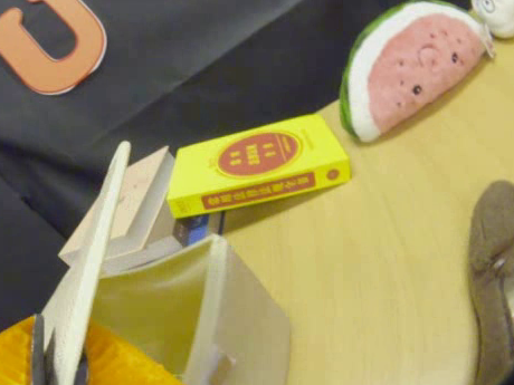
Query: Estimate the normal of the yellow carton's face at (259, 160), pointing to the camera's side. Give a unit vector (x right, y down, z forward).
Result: (-0.20, -0.75, -0.63)
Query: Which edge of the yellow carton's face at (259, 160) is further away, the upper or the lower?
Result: the upper edge
